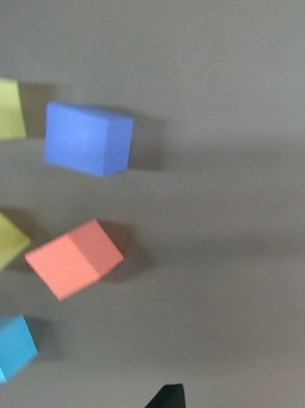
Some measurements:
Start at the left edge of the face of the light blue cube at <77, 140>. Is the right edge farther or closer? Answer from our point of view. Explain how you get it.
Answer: Normal (right, down, forward): (-0.32, 0.24, -0.92)
Result: Closer
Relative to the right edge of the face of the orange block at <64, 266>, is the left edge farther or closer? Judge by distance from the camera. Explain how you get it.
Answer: Normal (right, down, forward): (-0.35, 0.22, -0.91)
Result: Farther
